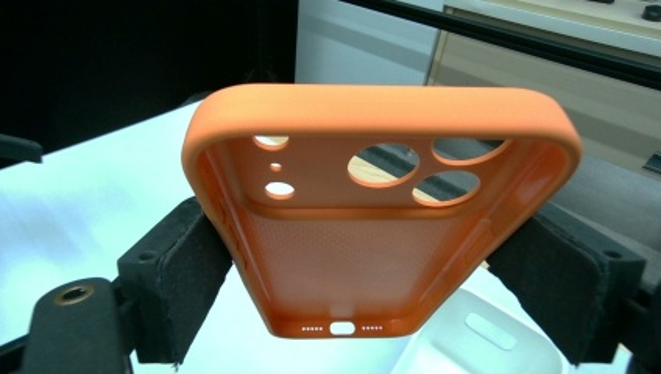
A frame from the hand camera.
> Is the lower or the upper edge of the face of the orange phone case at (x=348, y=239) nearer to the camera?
The upper edge.
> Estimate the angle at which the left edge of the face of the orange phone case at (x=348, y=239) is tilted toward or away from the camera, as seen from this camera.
Toward the camera by 4°.
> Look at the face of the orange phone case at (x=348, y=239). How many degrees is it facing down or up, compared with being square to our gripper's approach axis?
Down by 32°.
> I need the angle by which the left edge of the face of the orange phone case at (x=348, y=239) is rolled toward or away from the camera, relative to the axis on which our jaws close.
0°.
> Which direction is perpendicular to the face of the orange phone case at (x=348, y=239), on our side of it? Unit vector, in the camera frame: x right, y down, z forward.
x=0.01, y=0.77, z=-0.64
